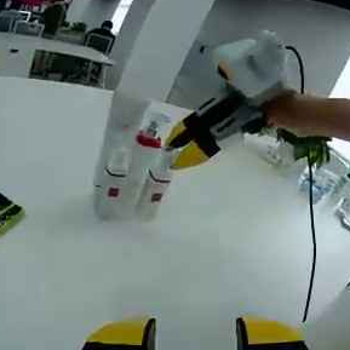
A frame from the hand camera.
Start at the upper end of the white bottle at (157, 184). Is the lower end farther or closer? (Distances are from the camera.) farther
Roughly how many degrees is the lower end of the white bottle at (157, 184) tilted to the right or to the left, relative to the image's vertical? to the left by 23°
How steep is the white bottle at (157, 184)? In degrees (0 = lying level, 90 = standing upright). 84°
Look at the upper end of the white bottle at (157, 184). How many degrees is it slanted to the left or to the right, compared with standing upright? 0°
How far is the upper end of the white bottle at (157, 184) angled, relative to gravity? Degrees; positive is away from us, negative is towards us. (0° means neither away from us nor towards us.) -6
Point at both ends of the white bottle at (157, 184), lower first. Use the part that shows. (142, 219) and (171, 150)
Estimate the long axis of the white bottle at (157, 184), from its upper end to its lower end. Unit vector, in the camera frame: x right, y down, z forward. [-0.36, 0.78, 0.51]
